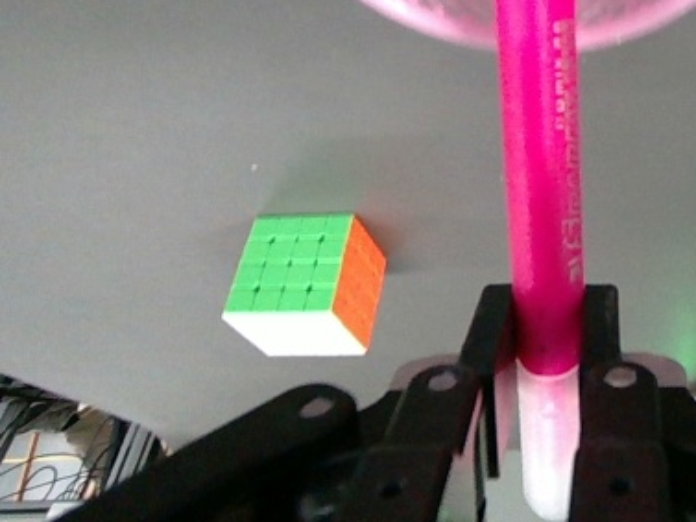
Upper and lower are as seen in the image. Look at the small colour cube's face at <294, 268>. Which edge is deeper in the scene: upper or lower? Upper.
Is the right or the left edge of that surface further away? Left.
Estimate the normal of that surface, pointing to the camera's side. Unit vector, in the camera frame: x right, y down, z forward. (-0.35, -0.44, -0.82)
